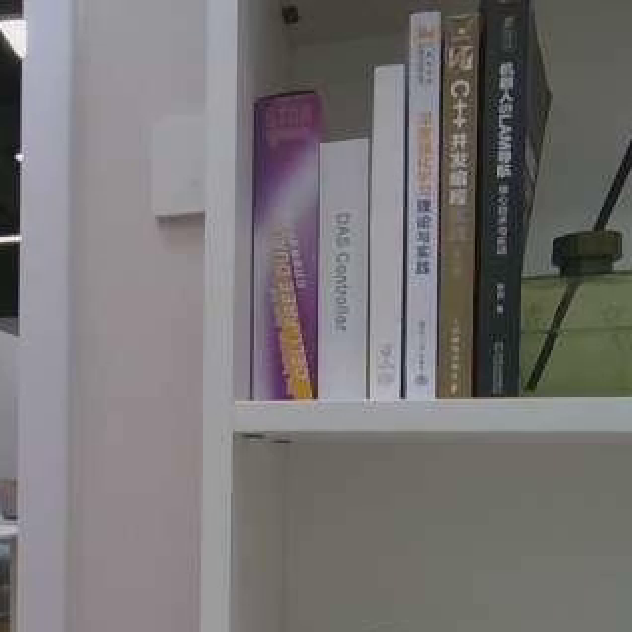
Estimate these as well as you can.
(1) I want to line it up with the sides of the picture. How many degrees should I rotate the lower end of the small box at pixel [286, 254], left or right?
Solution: turn it 1° right
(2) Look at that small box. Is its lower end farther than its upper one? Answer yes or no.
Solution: no
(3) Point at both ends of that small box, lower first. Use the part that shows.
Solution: [284, 400] and [289, 94]
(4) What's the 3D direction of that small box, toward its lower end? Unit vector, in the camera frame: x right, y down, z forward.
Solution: x=0.00, y=0.98, z=-0.18
